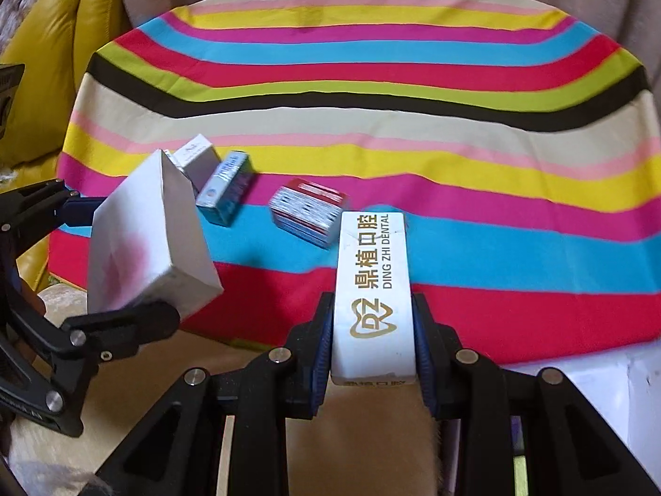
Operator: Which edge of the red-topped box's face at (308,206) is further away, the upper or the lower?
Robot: The upper edge.
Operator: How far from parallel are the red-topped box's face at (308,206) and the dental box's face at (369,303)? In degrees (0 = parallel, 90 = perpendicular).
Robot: 12°.
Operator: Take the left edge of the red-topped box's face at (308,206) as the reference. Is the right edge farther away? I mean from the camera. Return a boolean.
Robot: False
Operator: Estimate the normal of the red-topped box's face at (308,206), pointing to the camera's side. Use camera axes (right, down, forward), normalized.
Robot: (-0.15, -0.43, -0.89)
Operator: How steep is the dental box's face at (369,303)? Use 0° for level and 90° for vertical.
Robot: 8°.
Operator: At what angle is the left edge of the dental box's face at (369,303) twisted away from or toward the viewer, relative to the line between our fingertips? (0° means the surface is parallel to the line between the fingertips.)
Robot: 3° away from the viewer.
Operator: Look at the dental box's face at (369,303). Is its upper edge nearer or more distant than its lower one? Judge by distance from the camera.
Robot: More distant.
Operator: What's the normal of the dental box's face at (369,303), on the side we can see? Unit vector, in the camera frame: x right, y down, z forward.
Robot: (-0.16, -0.60, -0.78)
